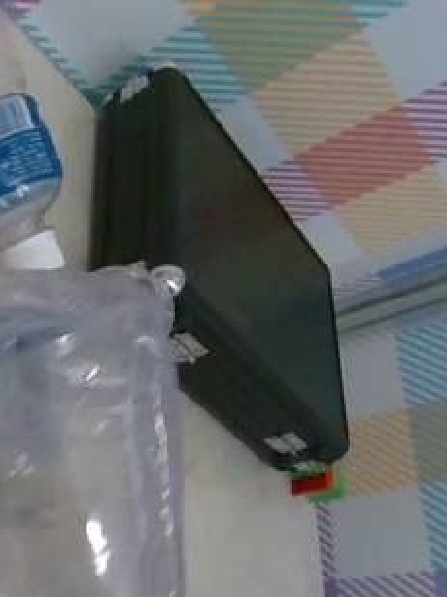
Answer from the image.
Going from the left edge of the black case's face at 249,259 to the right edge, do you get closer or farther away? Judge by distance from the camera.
Farther away

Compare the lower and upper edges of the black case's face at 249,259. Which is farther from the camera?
Upper

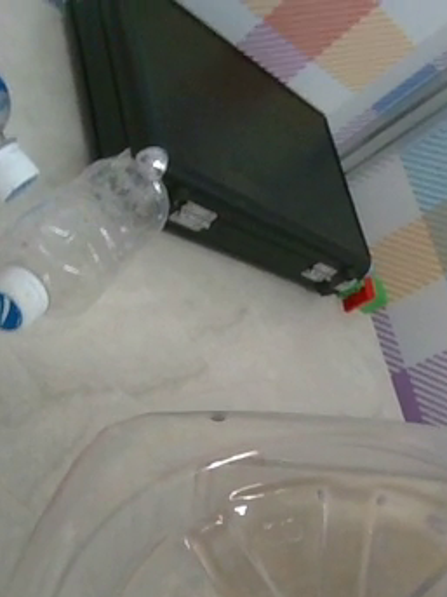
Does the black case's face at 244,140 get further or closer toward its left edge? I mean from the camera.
Closer

